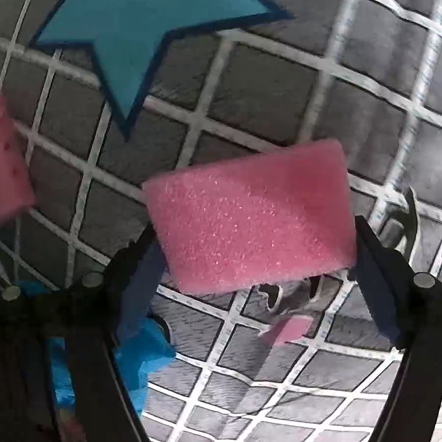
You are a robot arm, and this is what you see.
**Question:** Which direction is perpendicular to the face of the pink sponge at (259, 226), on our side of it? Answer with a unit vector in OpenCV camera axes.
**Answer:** x=-0.14, y=0.31, z=-0.94

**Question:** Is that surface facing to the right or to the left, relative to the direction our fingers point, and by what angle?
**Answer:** 1° left

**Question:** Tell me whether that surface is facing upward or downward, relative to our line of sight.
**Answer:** Down

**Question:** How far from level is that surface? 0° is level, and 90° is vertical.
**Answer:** 4°

